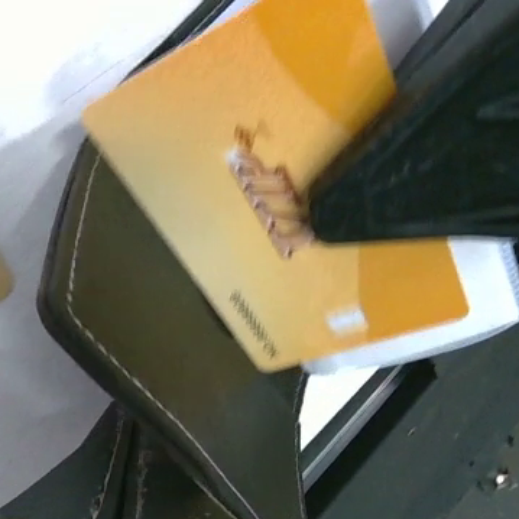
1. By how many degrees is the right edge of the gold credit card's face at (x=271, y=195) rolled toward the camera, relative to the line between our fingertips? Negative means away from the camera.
8
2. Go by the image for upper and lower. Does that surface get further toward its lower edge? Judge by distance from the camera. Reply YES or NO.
YES
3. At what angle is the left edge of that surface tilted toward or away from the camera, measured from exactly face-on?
0 degrees.
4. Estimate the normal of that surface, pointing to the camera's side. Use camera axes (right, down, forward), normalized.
[-0.02, 0.62, -0.78]
